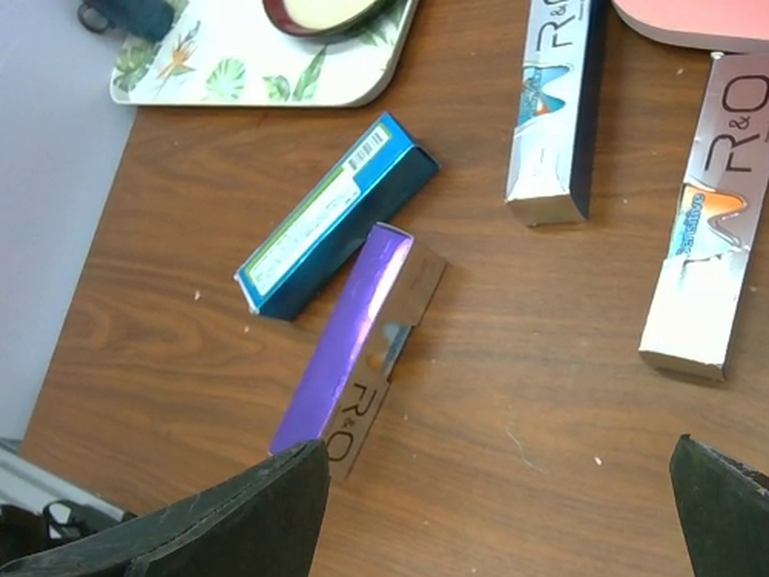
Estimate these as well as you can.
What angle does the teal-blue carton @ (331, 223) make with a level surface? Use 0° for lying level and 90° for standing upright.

0°

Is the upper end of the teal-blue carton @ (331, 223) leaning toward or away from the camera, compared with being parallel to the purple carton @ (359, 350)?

toward the camera

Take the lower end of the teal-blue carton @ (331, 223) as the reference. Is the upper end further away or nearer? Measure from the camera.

nearer

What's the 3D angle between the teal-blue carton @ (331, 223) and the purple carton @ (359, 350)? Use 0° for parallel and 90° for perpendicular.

26°

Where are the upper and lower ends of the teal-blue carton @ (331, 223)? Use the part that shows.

(413, 137) and (250, 310)

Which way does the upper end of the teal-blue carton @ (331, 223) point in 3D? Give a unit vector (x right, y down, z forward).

[0.68, -0.69, -0.25]

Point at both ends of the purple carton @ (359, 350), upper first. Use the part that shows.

(412, 236) and (305, 468)

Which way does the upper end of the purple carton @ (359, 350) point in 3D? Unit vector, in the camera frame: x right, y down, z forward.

[0.42, -0.90, 0.05]

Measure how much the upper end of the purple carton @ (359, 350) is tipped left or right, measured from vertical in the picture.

right by 25°

